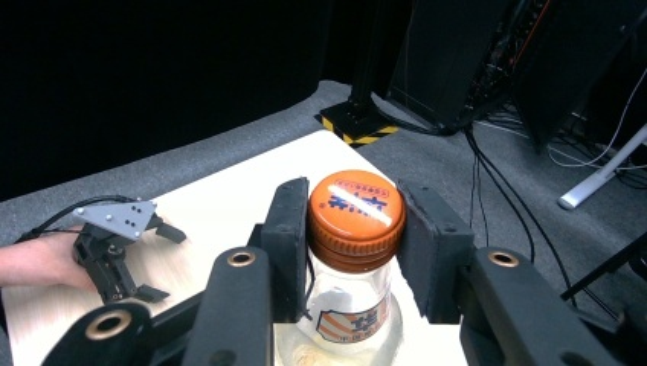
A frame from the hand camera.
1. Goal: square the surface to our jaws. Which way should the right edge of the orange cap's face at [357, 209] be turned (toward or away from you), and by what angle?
0 degrees.
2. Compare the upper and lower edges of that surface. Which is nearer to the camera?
Lower.
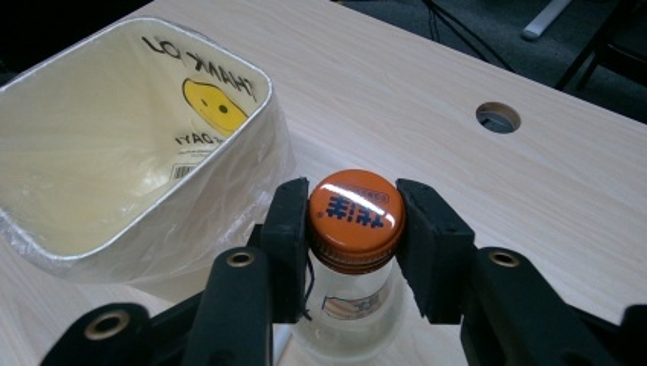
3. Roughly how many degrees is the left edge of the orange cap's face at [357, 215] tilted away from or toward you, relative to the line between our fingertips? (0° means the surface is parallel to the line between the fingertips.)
0 degrees.
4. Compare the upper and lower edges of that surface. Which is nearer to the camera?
Lower.
